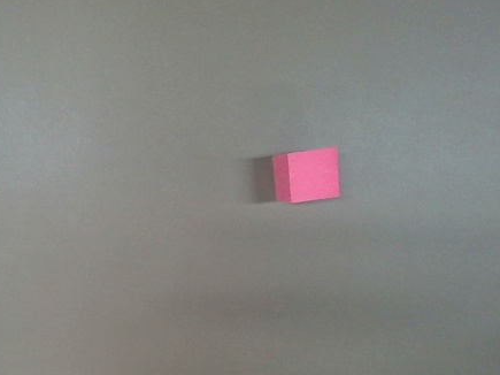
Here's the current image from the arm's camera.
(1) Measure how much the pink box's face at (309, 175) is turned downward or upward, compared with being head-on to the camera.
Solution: 0°
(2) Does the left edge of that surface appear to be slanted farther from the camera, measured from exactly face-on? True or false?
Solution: false
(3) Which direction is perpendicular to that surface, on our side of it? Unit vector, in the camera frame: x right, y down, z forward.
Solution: [0.23, 0.02, -0.97]
